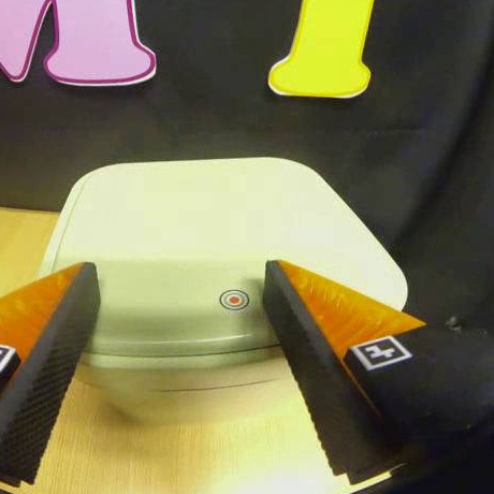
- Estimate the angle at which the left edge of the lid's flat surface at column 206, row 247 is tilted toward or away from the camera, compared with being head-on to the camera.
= 2 degrees toward
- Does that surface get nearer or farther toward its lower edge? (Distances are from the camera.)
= Nearer
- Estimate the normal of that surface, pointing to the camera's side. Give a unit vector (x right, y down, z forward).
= [0.09, -0.73, -0.67]
